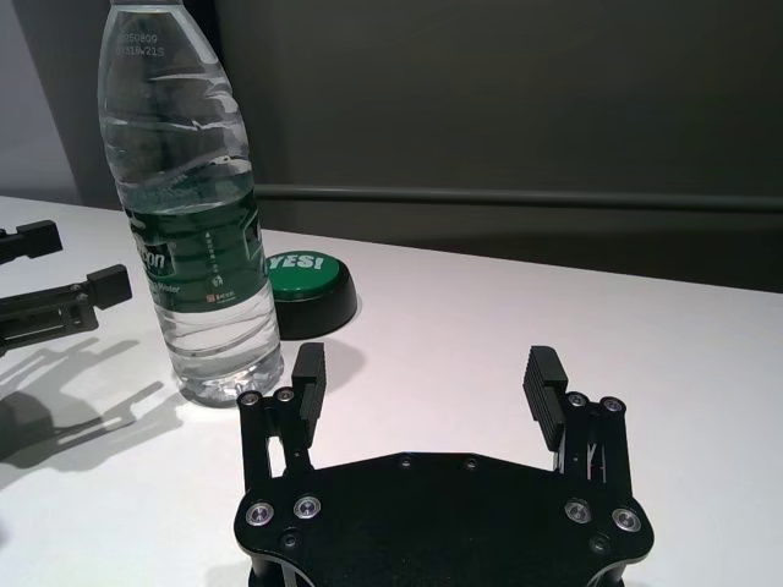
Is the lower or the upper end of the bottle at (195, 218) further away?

The lower end

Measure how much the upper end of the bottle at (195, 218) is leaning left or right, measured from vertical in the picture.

Left by 14 deg

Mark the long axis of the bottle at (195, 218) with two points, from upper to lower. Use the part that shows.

(143, 0) and (240, 401)

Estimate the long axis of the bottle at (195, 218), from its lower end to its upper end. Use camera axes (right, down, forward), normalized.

x=-0.03, y=-0.87, z=-0.49

